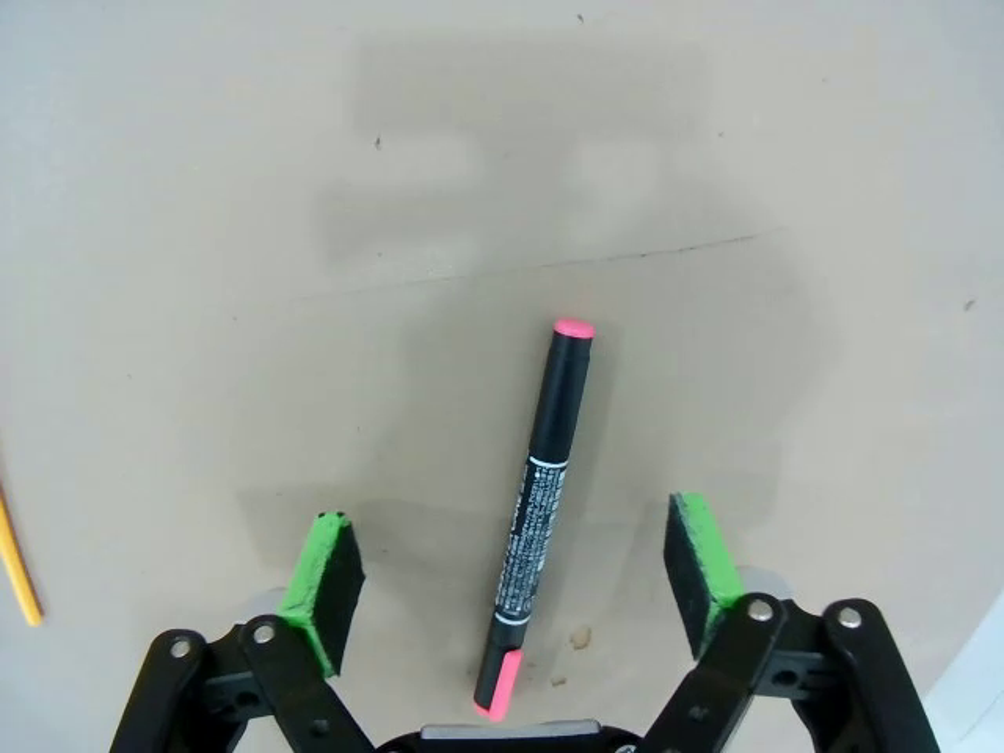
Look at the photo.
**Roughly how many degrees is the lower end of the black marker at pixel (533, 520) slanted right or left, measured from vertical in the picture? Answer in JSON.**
{"direction": "left", "degrees": 13}

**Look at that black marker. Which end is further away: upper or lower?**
Lower.

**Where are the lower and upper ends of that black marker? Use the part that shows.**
(485, 719) and (575, 320)

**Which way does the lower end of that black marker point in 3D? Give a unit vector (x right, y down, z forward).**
(-0.16, 0.93, 0.33)

